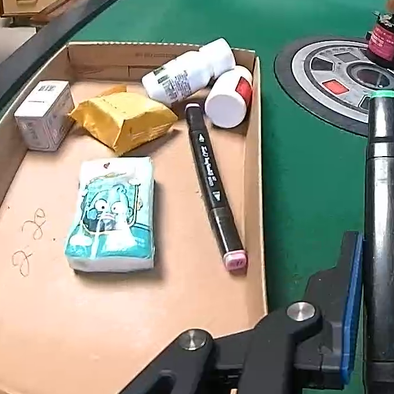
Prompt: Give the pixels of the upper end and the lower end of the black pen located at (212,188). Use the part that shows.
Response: (192,103) and (239,271)

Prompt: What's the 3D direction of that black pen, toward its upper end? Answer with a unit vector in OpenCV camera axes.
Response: x=-0.18, y=-0.76, z=0.62

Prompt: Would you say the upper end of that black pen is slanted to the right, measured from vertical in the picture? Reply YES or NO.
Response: NO

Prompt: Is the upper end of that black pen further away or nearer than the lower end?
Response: Further away

